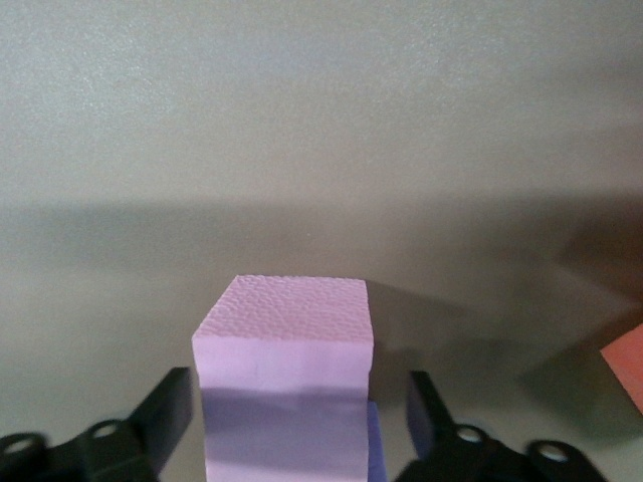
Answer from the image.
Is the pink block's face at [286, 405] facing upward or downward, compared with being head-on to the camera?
down
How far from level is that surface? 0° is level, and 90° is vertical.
1 degree
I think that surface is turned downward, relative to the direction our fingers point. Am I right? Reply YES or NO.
YES
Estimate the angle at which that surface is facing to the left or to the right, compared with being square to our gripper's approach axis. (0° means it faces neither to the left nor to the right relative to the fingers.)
left by 3 degrees
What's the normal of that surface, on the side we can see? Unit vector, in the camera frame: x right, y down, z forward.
[-0.05, 0.27, -0.96]
